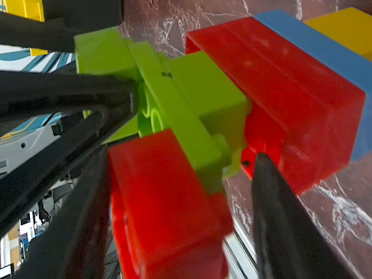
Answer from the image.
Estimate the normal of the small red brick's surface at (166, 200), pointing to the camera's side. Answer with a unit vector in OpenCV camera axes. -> x=0.06, y=-0.69, z=-0.72
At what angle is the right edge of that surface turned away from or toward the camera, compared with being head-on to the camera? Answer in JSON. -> {"direction": "away", "degrees": 2}
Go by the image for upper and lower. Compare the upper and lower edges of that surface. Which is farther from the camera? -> Upper
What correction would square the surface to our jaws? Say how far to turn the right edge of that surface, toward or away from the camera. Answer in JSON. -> {"turn": "toward", "degrees": 3}
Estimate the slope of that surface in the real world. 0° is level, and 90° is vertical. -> 90 degrees
